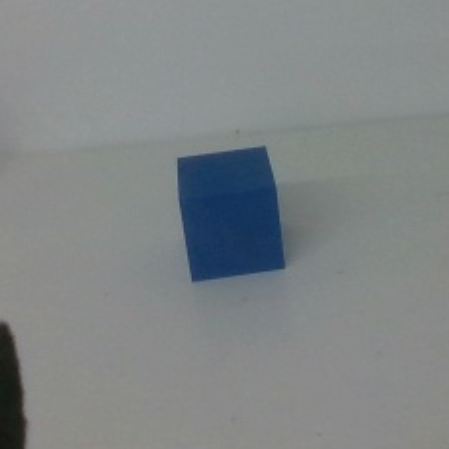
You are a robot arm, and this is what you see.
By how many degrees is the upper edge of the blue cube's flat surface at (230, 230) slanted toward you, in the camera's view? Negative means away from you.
35
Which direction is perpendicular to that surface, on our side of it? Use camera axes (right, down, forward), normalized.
[0.07, 0.57, -0.82]
